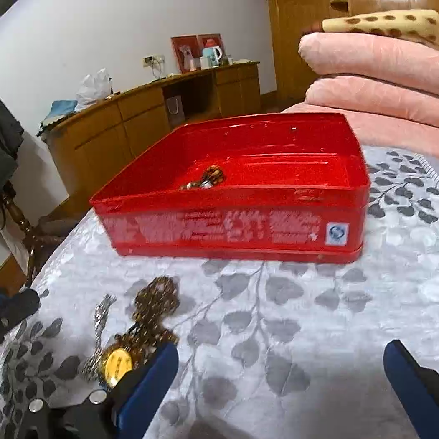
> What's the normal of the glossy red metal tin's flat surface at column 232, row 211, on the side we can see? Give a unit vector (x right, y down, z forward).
(-0.30, 0.58, -0.76)
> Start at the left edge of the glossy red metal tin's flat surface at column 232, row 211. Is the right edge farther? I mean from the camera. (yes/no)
No
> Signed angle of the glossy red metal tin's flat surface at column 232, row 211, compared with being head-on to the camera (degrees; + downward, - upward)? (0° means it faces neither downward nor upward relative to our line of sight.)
35
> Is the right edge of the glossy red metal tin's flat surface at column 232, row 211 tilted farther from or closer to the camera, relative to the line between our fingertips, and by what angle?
7 deg closer to the camera
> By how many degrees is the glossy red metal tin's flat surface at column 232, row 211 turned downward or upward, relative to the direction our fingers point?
33 deg downward
